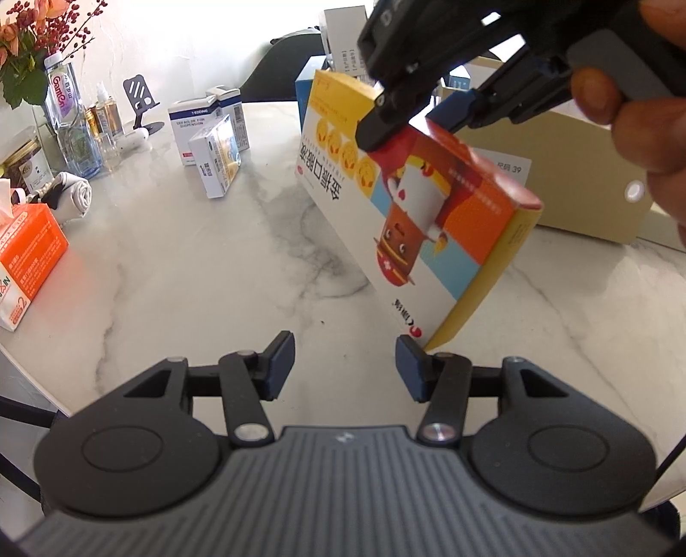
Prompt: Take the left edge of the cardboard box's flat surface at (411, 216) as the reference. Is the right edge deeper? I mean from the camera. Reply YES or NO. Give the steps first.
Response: Normal (right, down, forward): [-0.85, 0.11, -0.51]
Result: NO

